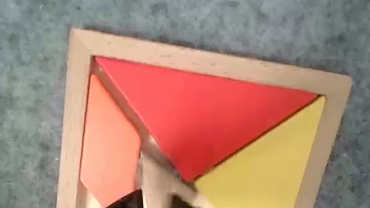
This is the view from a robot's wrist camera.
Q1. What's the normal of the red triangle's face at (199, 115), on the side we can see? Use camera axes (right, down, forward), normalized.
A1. x=0.05, y=0.08, z=-1.00

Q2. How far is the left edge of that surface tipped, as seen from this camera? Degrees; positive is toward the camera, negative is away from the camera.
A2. 5

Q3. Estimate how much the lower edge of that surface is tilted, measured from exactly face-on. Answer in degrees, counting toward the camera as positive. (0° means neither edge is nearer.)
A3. -7

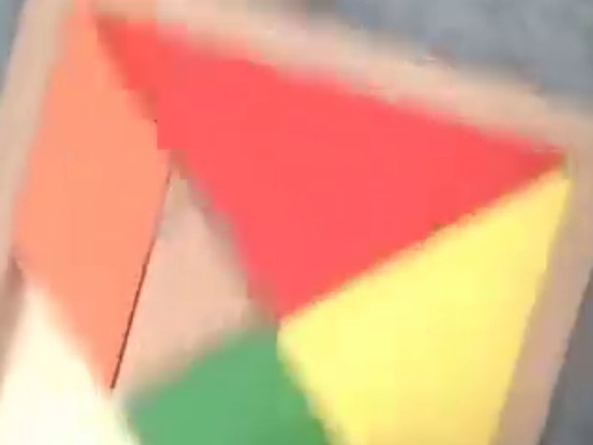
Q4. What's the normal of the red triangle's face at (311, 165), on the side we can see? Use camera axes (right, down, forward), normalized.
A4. x=0.13, y=-0.21, z=-0.97

